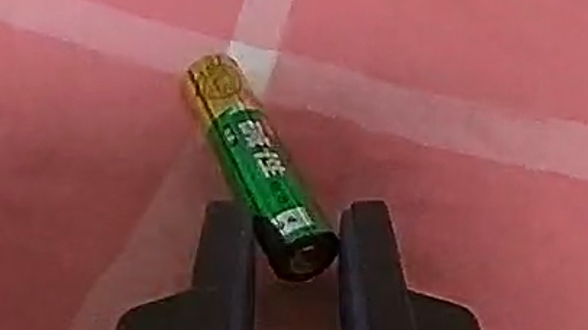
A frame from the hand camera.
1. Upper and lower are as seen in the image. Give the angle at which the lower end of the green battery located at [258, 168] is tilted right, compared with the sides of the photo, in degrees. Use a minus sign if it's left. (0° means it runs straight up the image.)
29
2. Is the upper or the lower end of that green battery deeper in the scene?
Upper
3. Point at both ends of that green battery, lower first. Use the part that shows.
[318, 274] and [199, 61]
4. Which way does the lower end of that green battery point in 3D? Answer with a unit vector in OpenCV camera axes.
x=0.43, y=0.72, z=-0.54
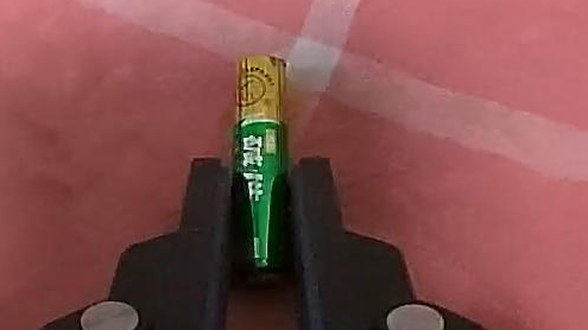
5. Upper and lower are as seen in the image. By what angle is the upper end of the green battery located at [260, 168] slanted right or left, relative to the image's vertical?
1° left
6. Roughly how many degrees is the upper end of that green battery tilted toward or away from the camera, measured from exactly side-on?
27° away
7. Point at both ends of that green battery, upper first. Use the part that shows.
[259, 55] and [262, 280]
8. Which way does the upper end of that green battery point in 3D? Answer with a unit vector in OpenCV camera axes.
x=-0.04, y=-0.90, z=0.44
